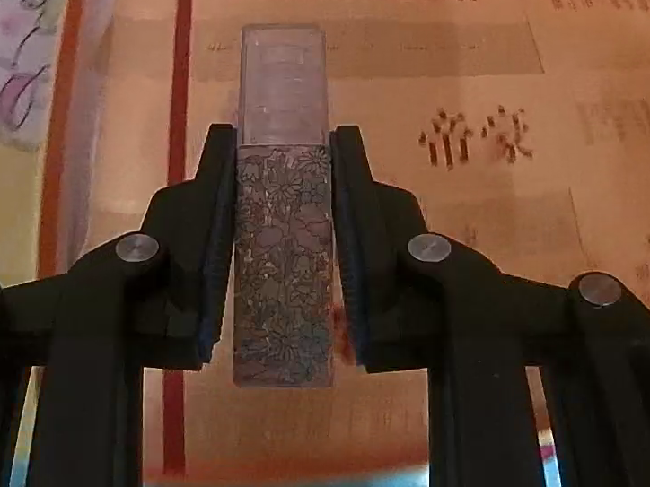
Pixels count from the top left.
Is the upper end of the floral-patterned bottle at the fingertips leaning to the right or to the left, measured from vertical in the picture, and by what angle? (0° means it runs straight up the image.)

0 deg.

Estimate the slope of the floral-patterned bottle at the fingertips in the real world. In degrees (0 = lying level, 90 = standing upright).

3 deg.

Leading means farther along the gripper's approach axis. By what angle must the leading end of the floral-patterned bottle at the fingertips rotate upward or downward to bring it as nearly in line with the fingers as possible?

Turn it downward by 45 deg.

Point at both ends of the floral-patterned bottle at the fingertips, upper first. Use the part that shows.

(284,26) and (286,388)

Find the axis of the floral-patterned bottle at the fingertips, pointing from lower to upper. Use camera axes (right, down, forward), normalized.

[-0.02, -1.00, 0.07]

